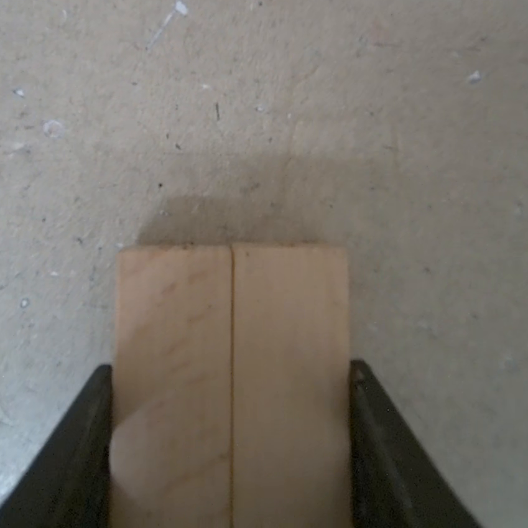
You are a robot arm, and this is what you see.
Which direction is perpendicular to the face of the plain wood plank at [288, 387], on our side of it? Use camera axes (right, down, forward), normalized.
x=0.13, y=0.10, z=-0.99
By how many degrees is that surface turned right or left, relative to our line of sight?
11° right.
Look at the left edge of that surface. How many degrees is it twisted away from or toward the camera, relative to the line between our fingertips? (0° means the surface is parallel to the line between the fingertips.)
2° toward.
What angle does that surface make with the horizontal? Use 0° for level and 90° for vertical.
3°.
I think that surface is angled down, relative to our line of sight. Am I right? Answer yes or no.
Yes.
